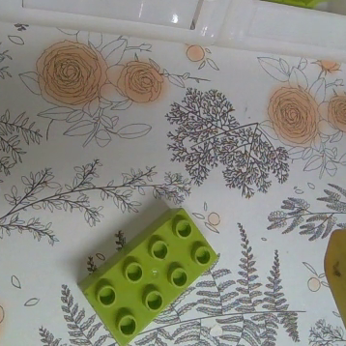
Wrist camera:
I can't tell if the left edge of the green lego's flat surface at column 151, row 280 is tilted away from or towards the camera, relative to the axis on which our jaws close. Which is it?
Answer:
towards
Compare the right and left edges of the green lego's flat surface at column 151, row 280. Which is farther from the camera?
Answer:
right
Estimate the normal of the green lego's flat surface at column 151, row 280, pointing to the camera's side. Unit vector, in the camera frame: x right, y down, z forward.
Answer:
[0.33, -0.16, -0.93]
